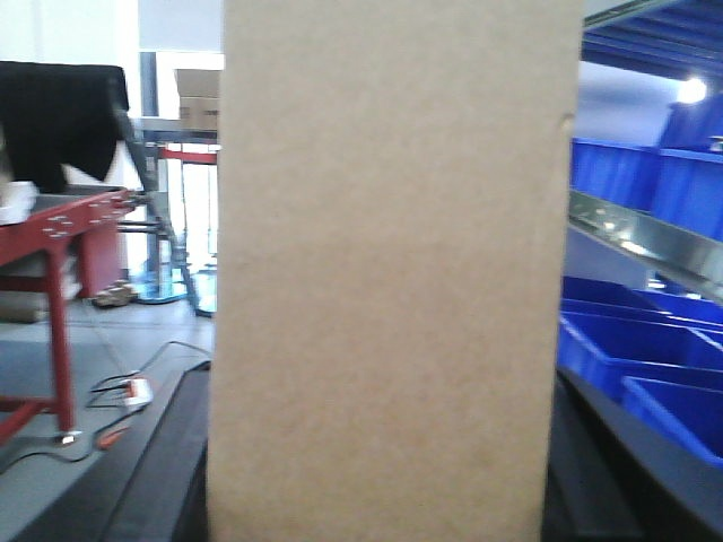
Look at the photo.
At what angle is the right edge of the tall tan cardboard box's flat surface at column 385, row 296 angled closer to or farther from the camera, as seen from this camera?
Farther from the camera by 5 deg.
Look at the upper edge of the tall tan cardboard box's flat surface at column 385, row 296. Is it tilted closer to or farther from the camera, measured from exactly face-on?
Closer to the camera.
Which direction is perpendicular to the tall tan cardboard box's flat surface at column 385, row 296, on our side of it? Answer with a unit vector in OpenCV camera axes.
(0.04, 0.16, -0.99)
